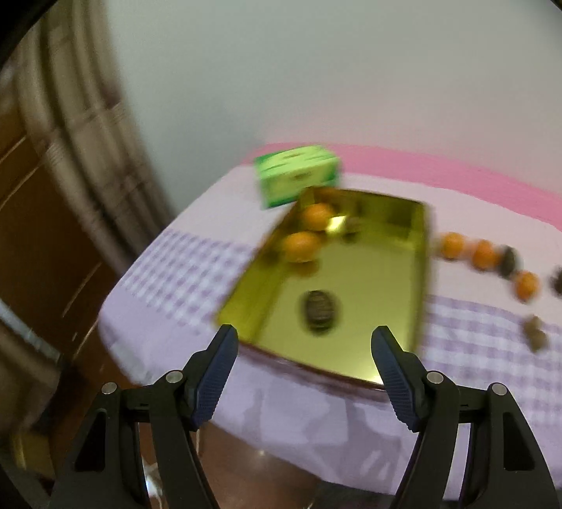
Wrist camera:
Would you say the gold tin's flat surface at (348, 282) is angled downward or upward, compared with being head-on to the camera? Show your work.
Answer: Normal (right, down, forward): (-0.19, -0.68, -0.71)
Result: Up.
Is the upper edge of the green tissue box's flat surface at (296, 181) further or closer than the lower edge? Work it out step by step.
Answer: Normal (right, down, forward): (0.20, 0.60, -0.78)
Result: Closer.
